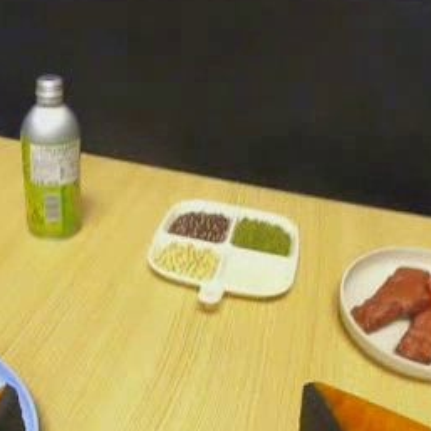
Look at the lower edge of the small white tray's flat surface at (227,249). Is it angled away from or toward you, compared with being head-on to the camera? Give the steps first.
Normal (right, down, forward): [0.08, -0.84, -0.54]
Result: Toward me

